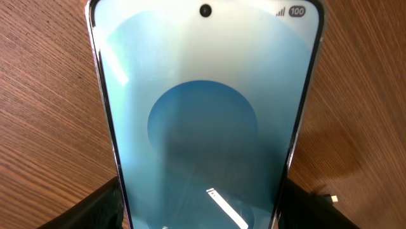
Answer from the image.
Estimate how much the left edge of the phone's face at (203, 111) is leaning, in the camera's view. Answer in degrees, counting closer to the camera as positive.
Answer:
-2
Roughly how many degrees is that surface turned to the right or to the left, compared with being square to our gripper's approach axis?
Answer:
Left by 1°
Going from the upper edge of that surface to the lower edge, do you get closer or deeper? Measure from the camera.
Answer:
Deeper
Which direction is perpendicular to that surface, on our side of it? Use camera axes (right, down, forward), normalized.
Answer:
[-0.03, 0.40, -0.91]
